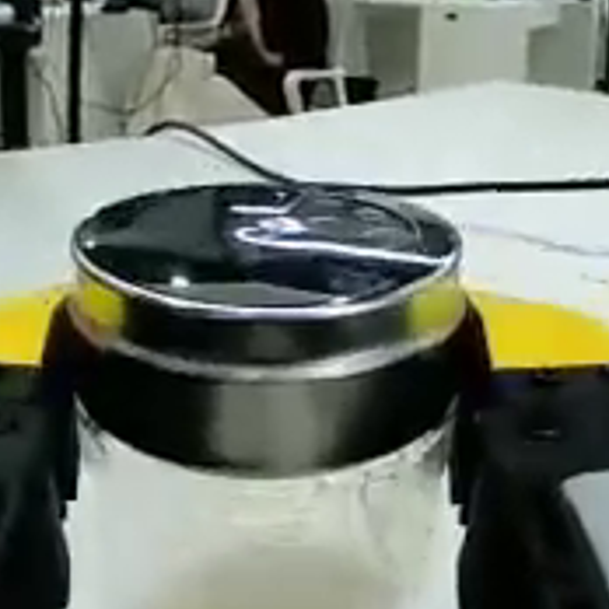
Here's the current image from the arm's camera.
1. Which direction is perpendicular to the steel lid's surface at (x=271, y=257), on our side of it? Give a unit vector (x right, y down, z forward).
x=0.00, y=-0.88, z=-0.48
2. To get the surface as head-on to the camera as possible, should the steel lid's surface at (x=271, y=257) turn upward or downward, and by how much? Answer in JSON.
{"turn": "down", "degrees": 65}
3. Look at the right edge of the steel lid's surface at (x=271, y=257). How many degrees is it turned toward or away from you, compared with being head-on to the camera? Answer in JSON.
{"direction": "toward", "degrees": 2}
